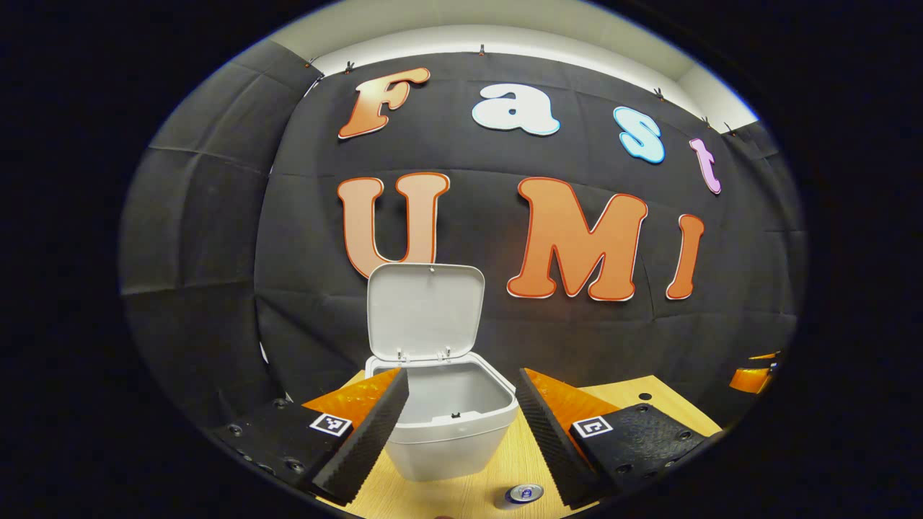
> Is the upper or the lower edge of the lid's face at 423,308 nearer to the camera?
Upper
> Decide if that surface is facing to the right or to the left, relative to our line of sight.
Right
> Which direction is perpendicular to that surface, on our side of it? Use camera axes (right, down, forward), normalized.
(0.38, 0.14, -0.92)
